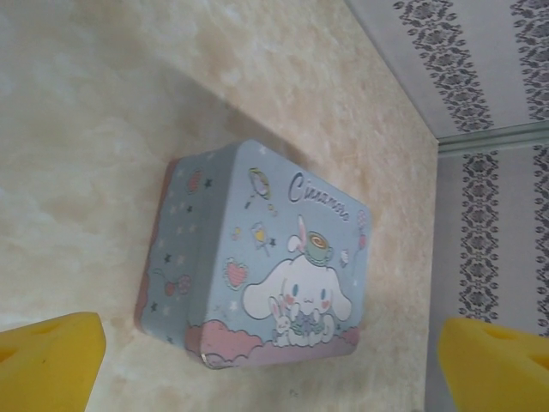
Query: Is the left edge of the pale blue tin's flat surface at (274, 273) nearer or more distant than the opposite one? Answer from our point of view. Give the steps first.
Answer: Normal (right, down, forward): (0.75, -0.03, -0.66)
Result: Nearer.
